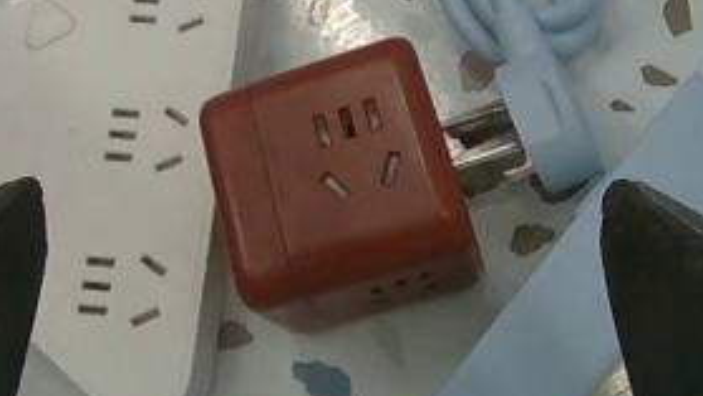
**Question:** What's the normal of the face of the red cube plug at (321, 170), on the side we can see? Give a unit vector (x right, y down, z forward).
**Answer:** (-0.18, -0.26, -0.95)

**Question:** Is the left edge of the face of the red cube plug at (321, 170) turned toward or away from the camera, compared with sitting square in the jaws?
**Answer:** away

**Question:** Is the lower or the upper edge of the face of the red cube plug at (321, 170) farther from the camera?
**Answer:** upper

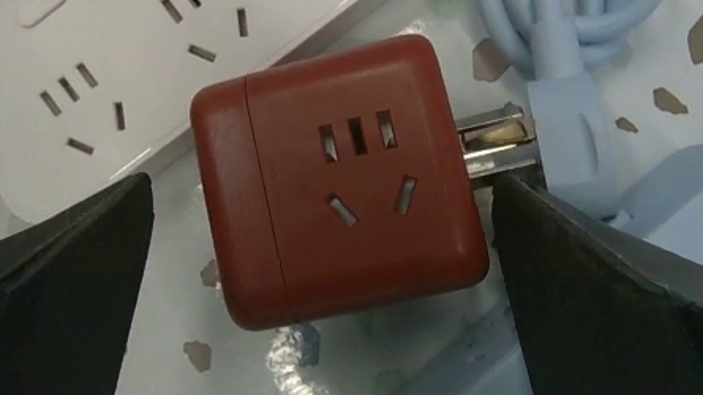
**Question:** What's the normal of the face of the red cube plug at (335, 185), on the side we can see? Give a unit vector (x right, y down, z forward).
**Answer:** (-0.10, -0.02, -1.00)

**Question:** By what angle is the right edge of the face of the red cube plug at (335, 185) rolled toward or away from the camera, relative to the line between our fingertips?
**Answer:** toward by 8 degrees

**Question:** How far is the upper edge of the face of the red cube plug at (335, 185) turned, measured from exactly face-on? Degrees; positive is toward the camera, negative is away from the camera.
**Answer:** -2

